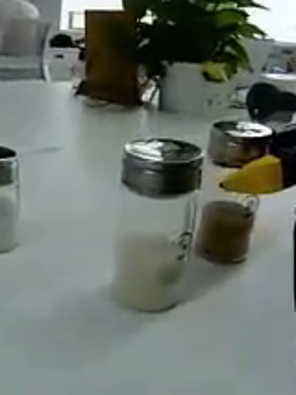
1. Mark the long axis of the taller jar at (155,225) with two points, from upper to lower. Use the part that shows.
(166,138) and (142,310)
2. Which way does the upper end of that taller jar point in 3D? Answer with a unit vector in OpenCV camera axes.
(0.10, -0.91, -0.40)
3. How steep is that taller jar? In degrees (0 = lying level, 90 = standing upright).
90 deg.
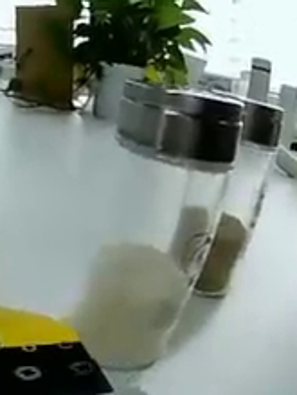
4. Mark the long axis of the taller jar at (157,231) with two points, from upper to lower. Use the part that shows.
(188,90) and (102,364)
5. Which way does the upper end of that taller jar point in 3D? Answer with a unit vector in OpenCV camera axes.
(0.24, -0.92, -0.30)
